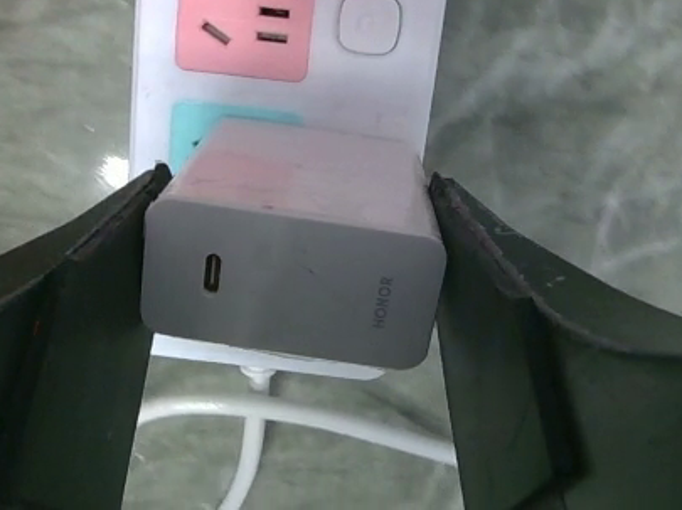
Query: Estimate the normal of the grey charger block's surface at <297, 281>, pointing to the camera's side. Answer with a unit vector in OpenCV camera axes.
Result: [0.00, 0.36, -0.93]
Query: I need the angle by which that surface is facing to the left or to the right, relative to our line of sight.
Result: 4 degrees left
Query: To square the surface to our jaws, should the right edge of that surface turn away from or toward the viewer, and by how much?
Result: 0 degrees
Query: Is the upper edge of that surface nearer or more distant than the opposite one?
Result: nearer
